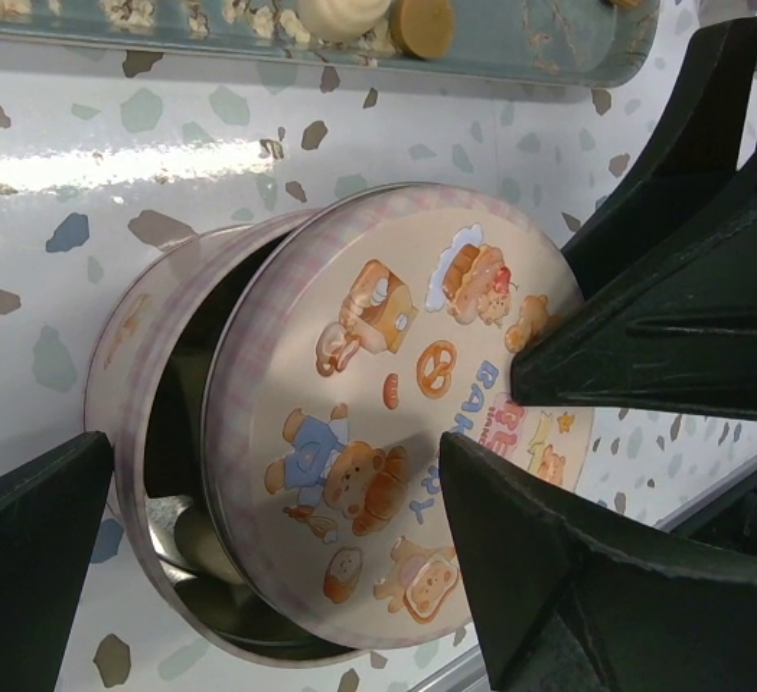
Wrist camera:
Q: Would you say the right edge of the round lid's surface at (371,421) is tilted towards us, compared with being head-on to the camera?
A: no
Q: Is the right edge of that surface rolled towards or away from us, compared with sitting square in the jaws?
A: away
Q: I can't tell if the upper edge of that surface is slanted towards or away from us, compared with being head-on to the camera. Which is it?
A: towards
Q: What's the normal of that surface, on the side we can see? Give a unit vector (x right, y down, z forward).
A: (0.59, 0.10, -0.80)
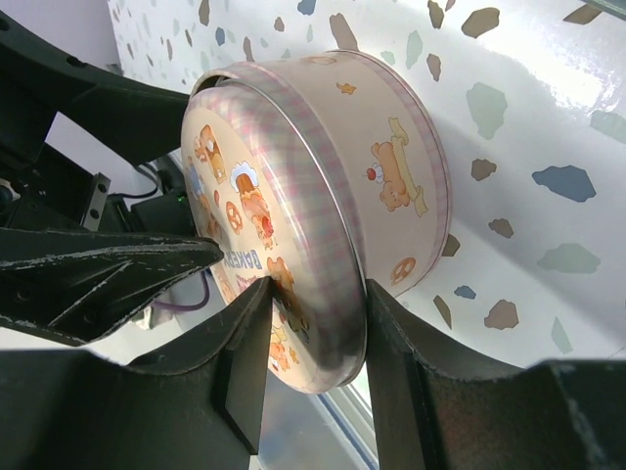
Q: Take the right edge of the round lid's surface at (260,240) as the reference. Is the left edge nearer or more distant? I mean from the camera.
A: more distant
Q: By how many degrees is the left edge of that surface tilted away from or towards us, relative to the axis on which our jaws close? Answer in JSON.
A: {"direction": "away", "degrees": 53}
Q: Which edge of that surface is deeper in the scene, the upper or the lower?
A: the lower edge
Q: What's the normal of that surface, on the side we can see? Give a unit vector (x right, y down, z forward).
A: (-0.81, 0.32, -0.49)
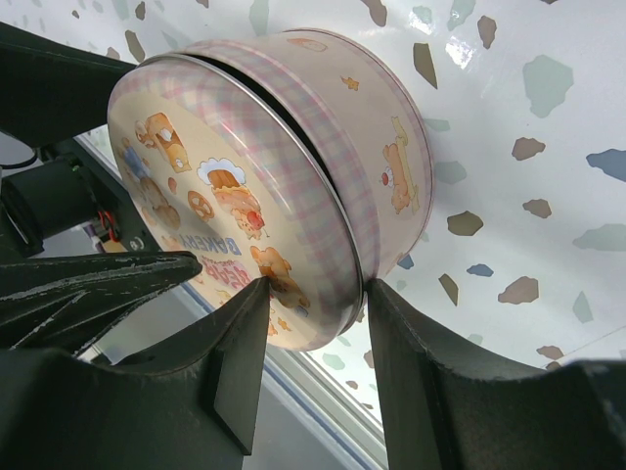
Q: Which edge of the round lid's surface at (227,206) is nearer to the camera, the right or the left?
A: the right edge
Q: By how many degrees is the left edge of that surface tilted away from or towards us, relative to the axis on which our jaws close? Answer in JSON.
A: {"direction": "away", "degrees": 38}
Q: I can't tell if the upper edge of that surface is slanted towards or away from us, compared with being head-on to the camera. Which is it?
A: towards
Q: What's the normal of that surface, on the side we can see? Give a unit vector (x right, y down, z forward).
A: (-0.62, 0.52, -0.58)
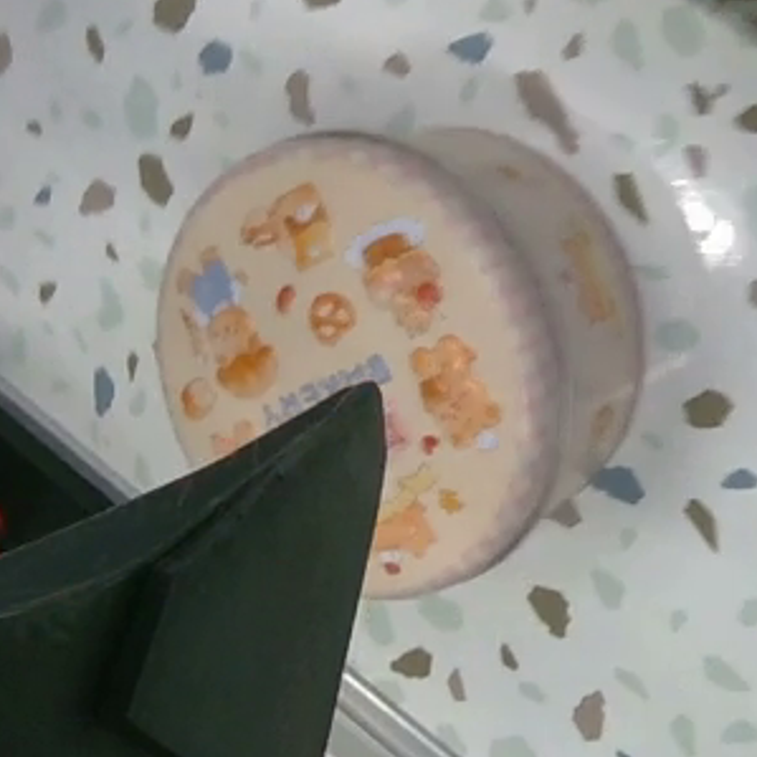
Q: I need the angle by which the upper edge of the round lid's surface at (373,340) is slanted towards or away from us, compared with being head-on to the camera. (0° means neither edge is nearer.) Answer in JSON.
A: {"direction": "towards", "degrees": 15}
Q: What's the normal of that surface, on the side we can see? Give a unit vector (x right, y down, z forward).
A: (-0.58, 0.24, -0.78)
